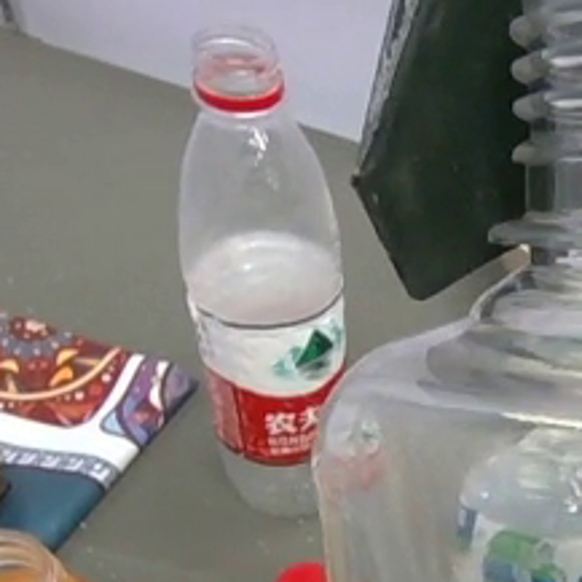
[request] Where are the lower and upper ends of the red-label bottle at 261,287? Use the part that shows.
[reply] 276,517 and 244,30
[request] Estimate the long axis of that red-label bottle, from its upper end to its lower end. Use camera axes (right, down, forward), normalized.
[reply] (0.00, 0.87, 0.49)
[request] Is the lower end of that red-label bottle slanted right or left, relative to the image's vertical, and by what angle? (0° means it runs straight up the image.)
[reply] right by 4 degrees
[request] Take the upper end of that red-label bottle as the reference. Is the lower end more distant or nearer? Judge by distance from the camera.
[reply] more distant
